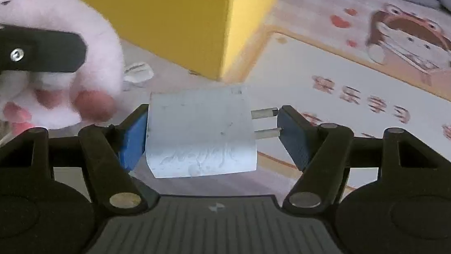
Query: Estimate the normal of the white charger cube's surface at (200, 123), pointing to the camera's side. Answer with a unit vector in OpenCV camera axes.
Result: [0.06, -0.54, -0.84]
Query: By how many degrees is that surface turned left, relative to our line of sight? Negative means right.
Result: 0
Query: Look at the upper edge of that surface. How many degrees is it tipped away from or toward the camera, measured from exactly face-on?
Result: away by 33 degrees
